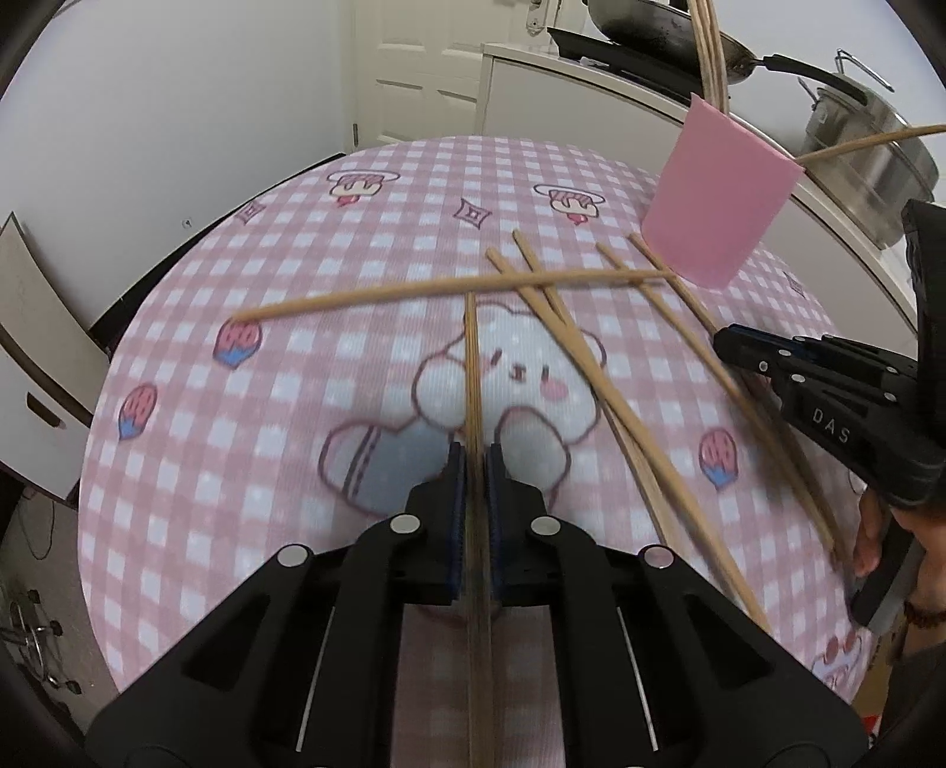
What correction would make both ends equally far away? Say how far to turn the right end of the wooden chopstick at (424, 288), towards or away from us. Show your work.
Ends: right (620, 274); left (232, 318)
Axis, left to right (right, down, forward): (0.97, -0.15, 0.19)
Result: Turn it towards us by 7°.

